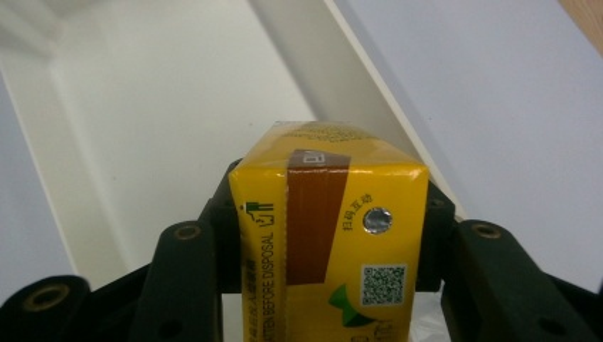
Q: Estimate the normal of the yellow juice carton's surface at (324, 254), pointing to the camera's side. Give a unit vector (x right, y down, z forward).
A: [-0.01, 0.21, -0.98]
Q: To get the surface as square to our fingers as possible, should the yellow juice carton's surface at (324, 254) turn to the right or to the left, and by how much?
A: Turn it 1 degree right.
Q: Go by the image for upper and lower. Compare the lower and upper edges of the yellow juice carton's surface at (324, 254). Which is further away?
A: Lower.
